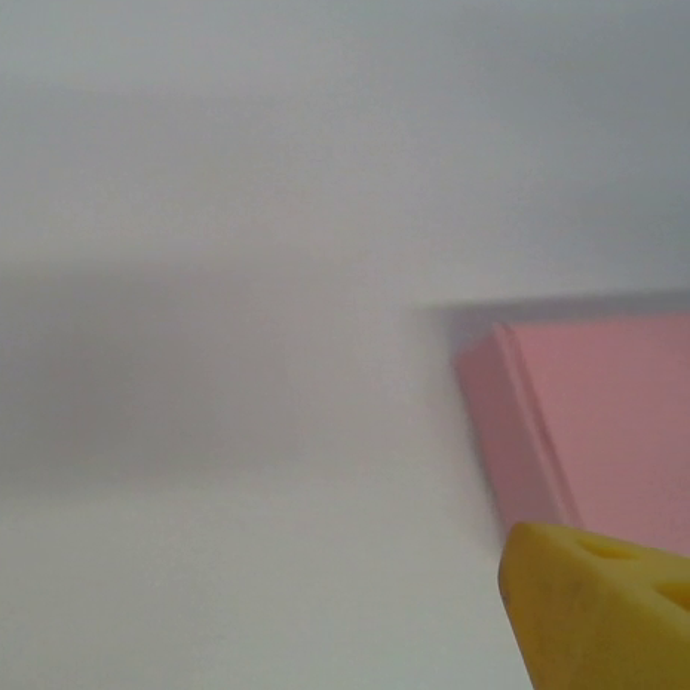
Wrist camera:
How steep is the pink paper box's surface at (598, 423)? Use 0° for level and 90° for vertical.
1 degree
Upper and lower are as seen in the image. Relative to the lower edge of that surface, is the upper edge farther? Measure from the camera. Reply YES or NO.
YES
